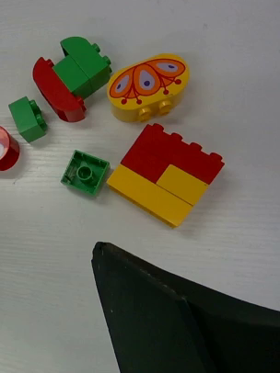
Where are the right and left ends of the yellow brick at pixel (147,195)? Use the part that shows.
(184,218) and (111,174)
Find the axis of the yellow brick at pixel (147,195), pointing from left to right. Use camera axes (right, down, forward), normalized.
[0.84, 0.53, -0.09]
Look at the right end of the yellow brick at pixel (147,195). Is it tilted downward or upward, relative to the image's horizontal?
downward
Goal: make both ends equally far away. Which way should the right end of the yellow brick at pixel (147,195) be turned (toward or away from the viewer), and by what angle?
turn it 3 degrees away from the viewer
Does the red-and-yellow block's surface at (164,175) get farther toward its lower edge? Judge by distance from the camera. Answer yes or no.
no
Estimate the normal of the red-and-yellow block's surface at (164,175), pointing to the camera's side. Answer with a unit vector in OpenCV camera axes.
[0.01, -0.17, -0.98]
